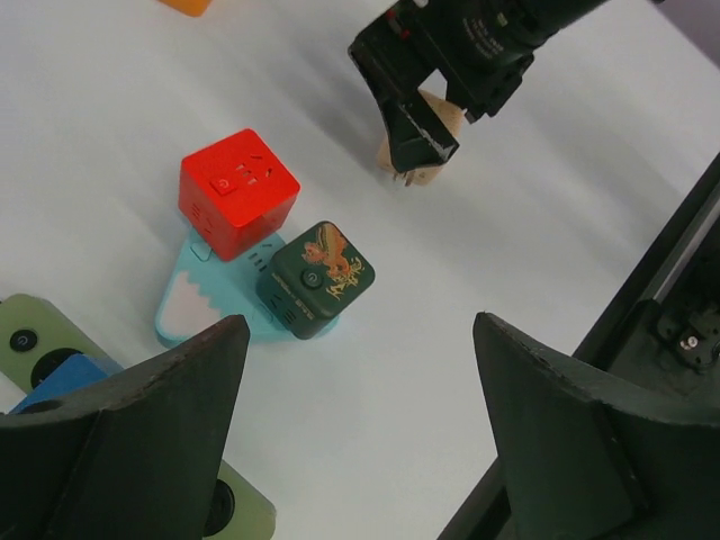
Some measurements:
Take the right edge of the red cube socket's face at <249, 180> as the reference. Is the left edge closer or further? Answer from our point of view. closer
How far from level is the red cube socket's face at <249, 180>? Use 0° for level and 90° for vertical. 11 deg
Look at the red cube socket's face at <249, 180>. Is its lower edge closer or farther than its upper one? closer
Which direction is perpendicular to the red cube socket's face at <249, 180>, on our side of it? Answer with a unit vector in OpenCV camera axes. (0.36, -0.33, -0.88)
